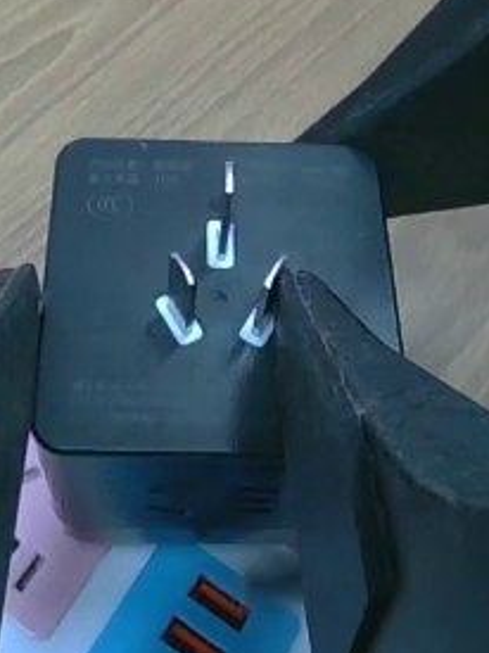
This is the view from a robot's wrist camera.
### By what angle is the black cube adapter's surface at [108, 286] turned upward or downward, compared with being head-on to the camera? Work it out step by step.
Normal (right, down, forward): x=0.11, y=-0.40, z=-0.91
Result: upward by 26 degrees

